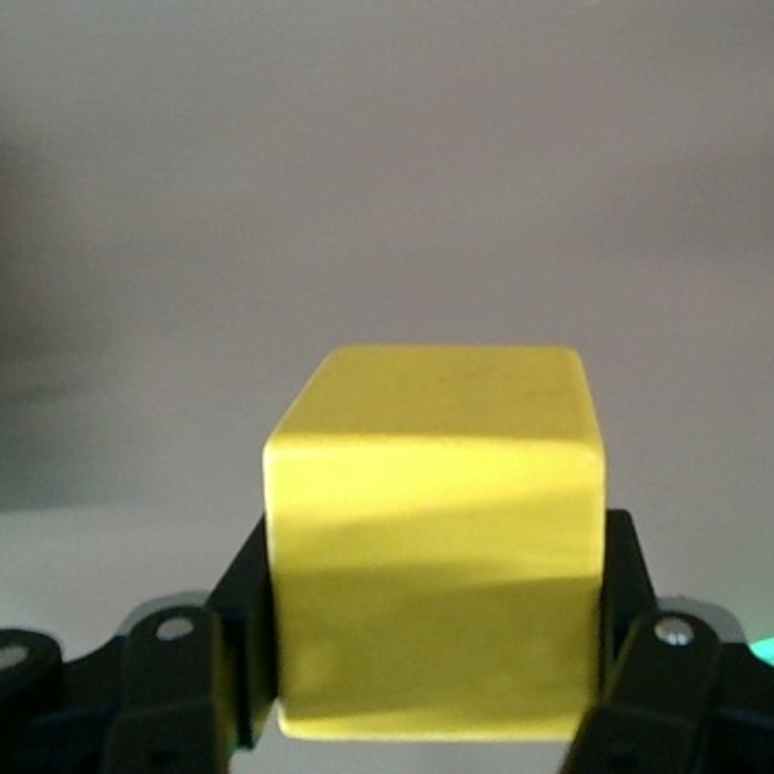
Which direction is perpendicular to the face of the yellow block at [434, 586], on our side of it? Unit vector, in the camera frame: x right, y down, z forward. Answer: (-0.13, 0.30, -0.94)
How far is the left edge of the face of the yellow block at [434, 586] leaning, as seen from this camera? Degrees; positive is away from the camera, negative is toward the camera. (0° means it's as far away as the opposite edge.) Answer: 5
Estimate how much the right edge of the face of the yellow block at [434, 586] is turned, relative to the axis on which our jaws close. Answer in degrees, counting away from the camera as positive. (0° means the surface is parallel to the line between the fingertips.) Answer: 0
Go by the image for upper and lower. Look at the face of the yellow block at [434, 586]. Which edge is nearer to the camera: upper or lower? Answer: upper
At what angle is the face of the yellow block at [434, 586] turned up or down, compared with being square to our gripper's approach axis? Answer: down by 2°
